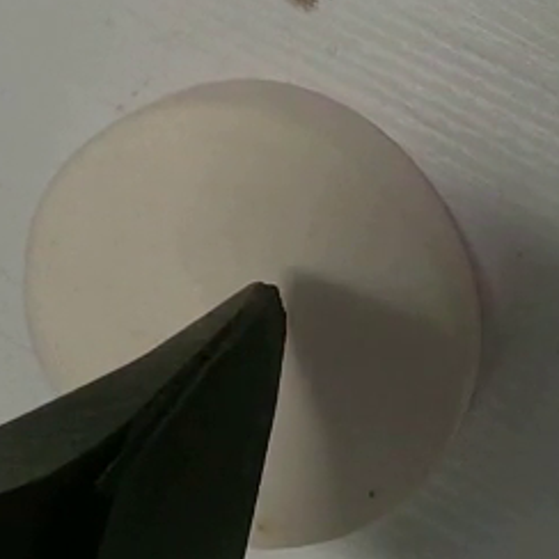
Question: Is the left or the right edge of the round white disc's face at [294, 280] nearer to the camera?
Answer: Right.

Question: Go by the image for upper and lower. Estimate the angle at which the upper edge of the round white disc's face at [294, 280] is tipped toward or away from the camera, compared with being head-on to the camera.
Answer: Toward by 20 deg.

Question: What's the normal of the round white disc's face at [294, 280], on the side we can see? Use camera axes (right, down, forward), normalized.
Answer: (-0.48, 0.31, -0.82)

